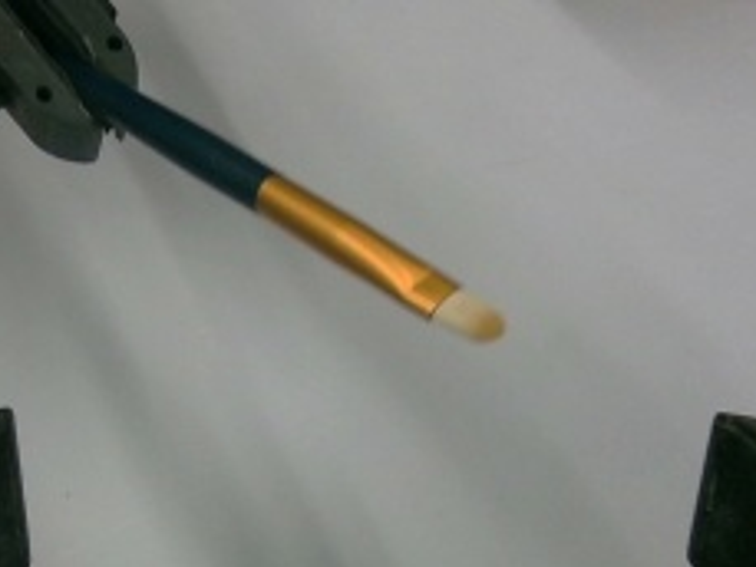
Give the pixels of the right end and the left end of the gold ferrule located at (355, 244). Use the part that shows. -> (449, 301) and (261, 188)
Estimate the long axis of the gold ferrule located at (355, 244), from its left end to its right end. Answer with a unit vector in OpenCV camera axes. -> x=0.77, y=0.48, z=-0.42
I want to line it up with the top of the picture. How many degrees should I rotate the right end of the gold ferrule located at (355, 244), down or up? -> turn it 31 deg up
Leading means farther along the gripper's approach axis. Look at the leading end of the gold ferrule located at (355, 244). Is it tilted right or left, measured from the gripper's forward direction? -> left
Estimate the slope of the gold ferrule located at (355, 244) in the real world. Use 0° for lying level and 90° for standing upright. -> 6 deg
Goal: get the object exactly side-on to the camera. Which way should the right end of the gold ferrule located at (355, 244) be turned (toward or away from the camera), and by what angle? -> turn it 29 deg away from the camera
